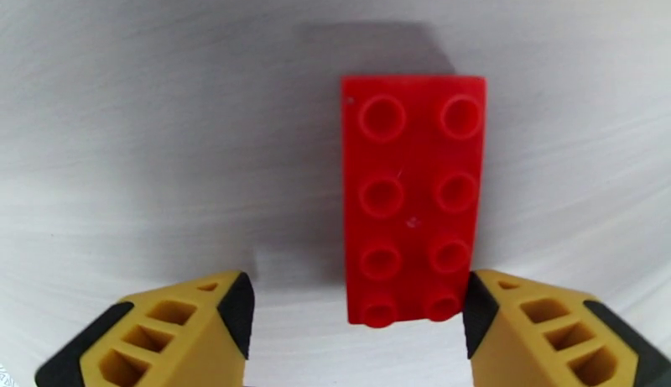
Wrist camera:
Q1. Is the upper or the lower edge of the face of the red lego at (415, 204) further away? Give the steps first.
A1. Normal (right, down, forward): x=-0.04, y=0.36, z=-0.93
Result: The lower edge.

